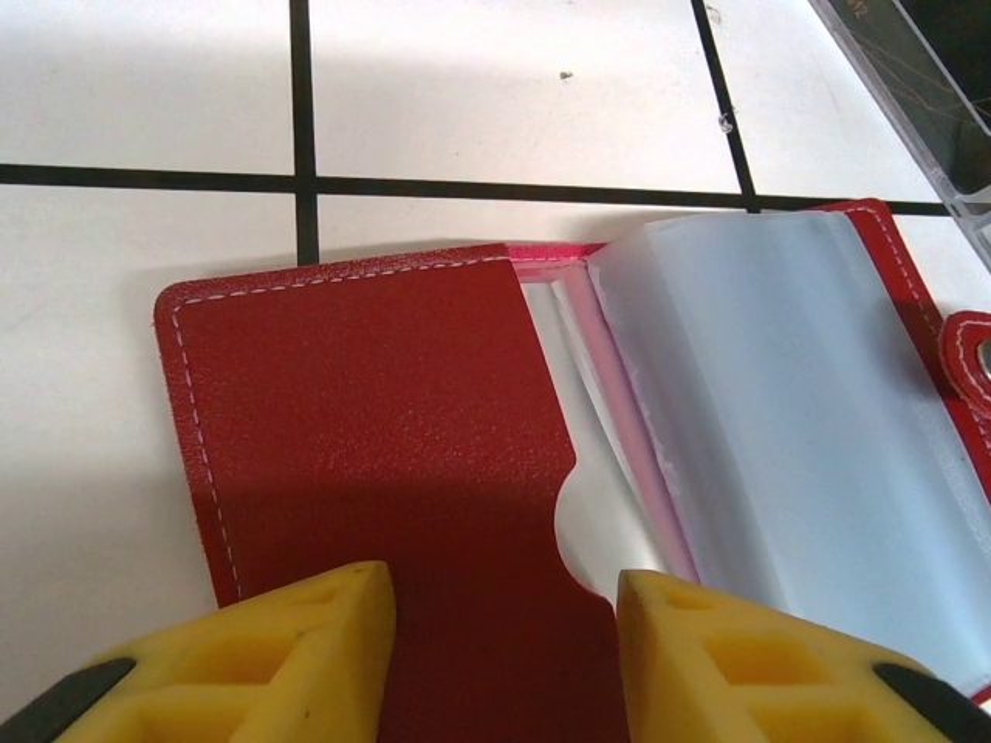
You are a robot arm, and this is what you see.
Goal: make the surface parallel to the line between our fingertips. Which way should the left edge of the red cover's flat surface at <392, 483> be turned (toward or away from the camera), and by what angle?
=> Turn it 13° away from the camera.
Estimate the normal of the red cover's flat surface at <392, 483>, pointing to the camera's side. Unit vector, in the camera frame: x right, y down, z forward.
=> (0.22, -0.23, -0.95)
